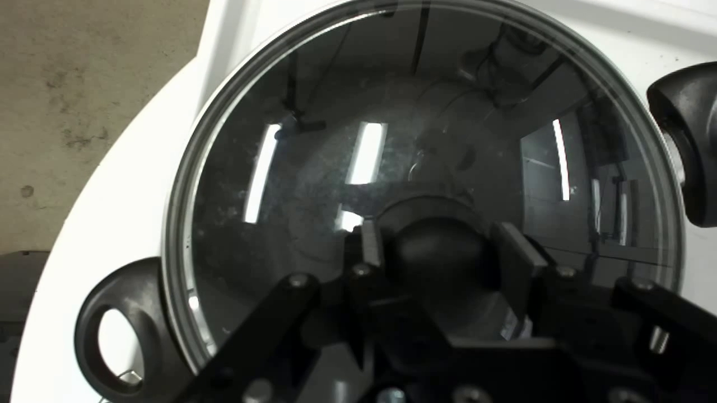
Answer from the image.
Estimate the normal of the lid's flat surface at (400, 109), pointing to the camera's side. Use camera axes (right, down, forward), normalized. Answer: (-0.01, 0.02, -1.00)
